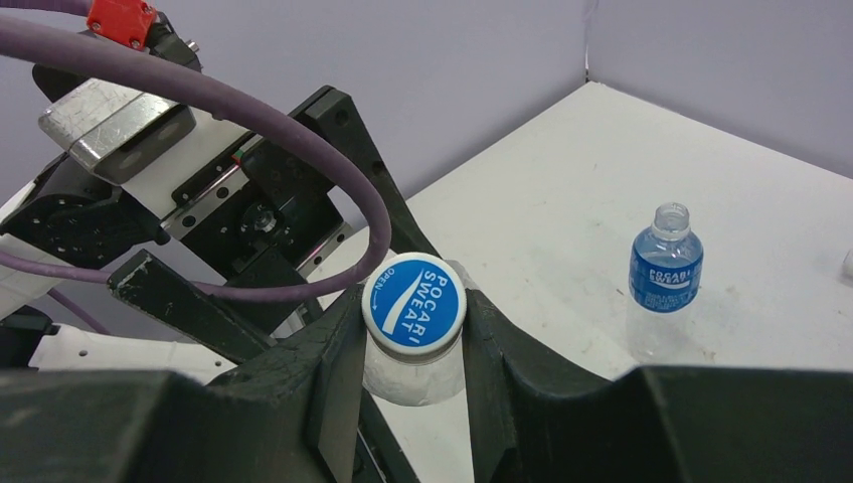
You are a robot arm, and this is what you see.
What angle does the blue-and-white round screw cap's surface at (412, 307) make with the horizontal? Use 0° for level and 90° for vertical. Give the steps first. Normal (right, down, forward): (0.04, -0.38, -0.93)
Up: (-0.27, -0.64, -0.72)
Result: 27 degrees
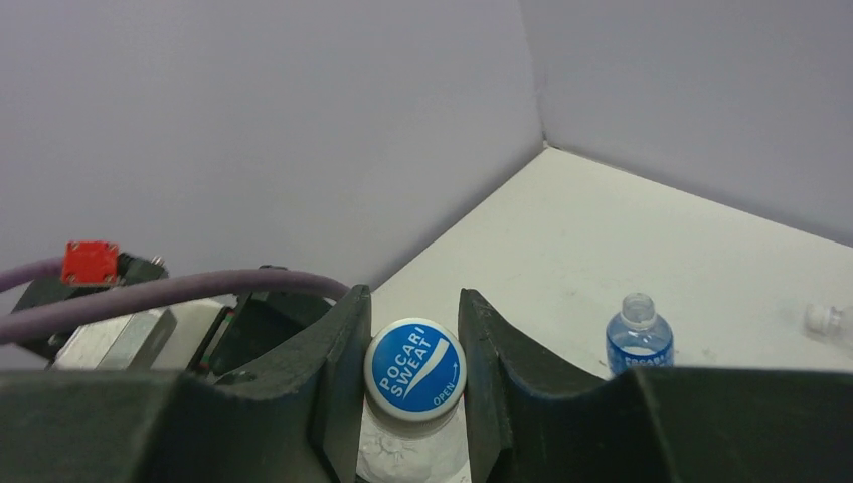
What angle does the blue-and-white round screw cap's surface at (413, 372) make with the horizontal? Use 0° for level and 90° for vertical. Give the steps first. Normal (right, down, forward): (-0.04, -0.48, -0.88)
Up: (-0.31, -0.68, -0.66)
Result: 23 degrees
